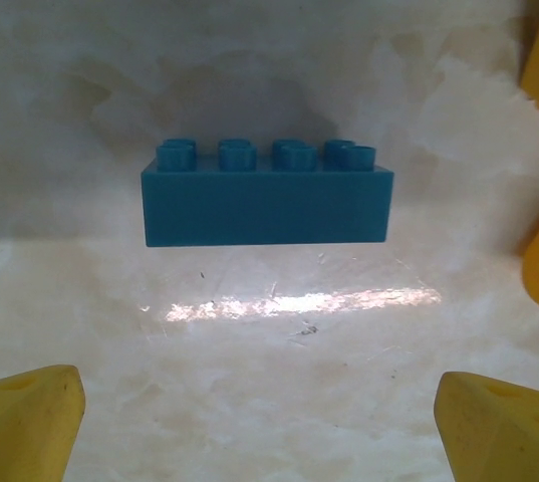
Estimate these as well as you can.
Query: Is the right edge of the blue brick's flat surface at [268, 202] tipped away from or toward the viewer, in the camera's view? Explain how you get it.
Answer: Normal (right, down, forward): [0.14, 0.31, -0.94]
Result: away
